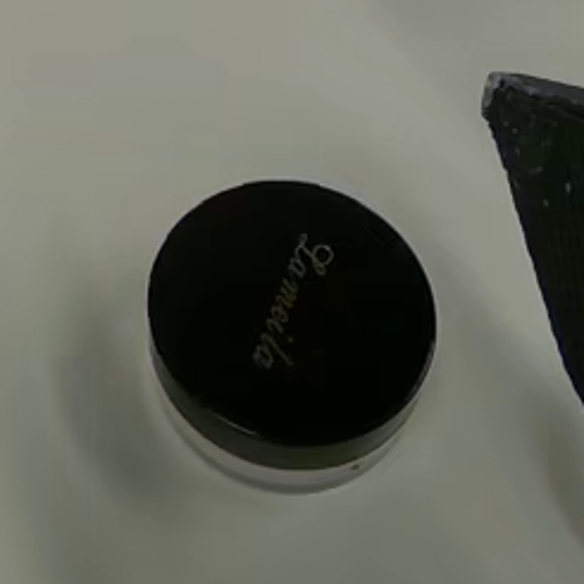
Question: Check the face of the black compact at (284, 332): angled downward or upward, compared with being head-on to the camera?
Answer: Up.

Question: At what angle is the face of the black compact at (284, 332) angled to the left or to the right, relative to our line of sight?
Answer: 5° left.

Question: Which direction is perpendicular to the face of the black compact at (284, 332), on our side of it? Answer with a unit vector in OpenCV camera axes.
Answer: [-0.08, -0.36, -0.93]

